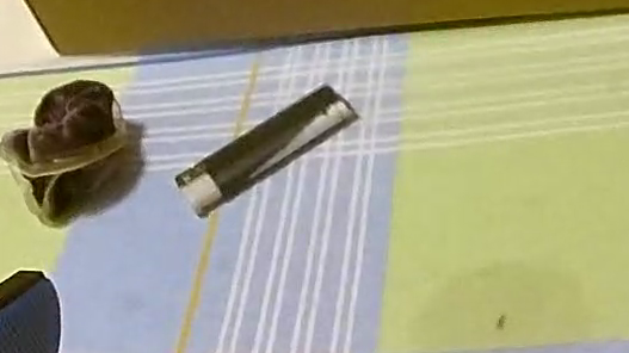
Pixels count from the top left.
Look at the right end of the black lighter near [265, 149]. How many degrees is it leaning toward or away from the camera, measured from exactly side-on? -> 9° away from the camera
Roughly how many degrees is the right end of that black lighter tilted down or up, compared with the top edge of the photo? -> 33° up
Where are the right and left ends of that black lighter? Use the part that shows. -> [346, 96] and [185, 201]
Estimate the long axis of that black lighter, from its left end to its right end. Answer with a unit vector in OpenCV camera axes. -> [0.82, -0.55, 0.18]
